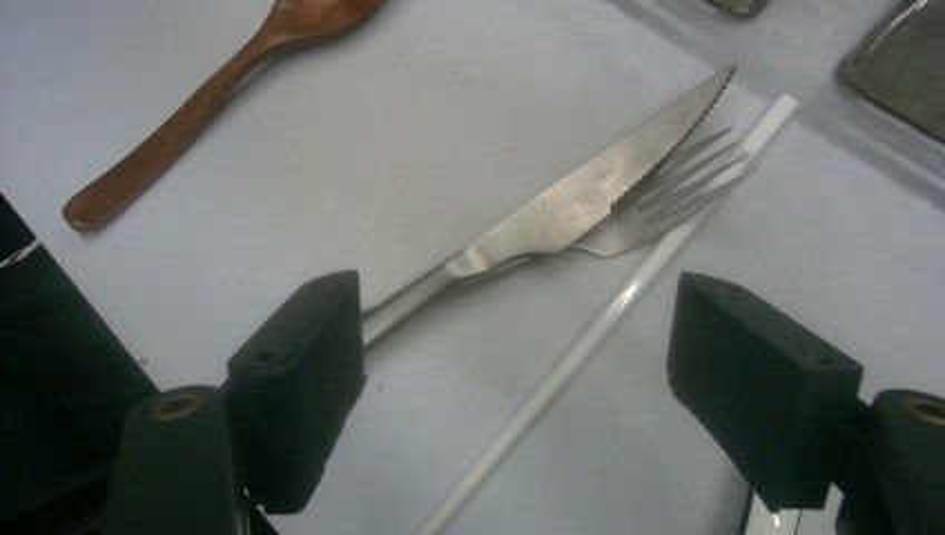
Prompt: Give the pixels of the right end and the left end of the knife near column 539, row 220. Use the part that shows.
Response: column 746, row 84 and column 359, row 338

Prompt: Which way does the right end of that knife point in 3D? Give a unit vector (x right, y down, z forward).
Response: x=0.84, y=-0.55, z=0.04

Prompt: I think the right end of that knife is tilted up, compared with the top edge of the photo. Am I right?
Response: Yep

